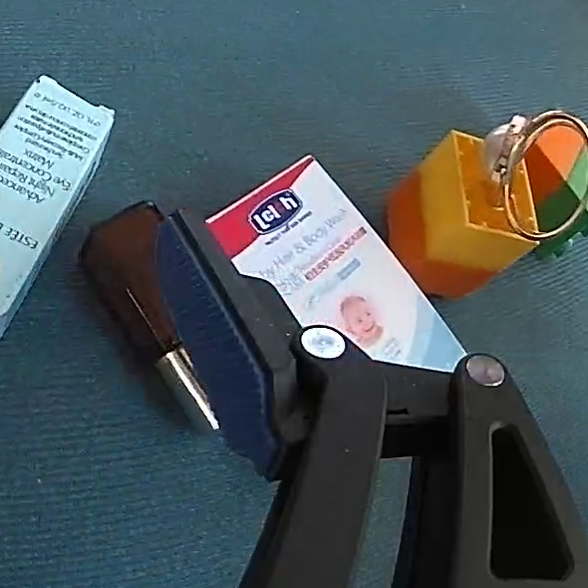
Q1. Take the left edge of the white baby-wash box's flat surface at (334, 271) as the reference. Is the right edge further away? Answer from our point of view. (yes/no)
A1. Yes.

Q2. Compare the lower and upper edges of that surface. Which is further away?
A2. The upper edge.

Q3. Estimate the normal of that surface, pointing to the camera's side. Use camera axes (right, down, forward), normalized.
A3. (0.44, -0.36, -0.82)

